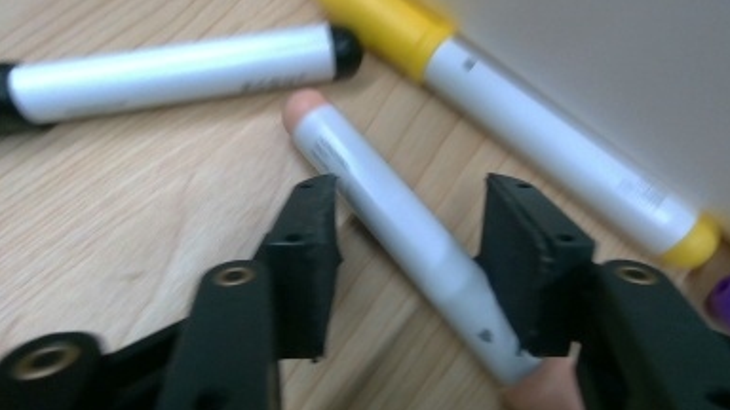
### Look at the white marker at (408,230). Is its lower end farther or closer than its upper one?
closer

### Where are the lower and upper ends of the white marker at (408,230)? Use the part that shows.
(528,372) and (294,95)

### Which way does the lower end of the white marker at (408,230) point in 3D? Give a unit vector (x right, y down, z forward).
x=0.61, y=0.74, z=-0.29

